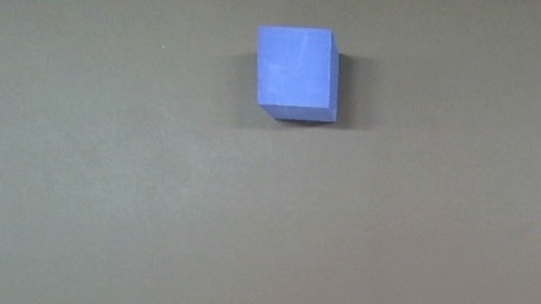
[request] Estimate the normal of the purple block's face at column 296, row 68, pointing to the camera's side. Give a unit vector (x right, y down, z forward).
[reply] x=-0.15, y=-0.16, z=-0.97
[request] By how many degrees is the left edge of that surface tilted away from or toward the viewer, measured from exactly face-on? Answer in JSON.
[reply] {"direction": "away", "degrees": 6}
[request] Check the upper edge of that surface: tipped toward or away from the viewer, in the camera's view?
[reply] away
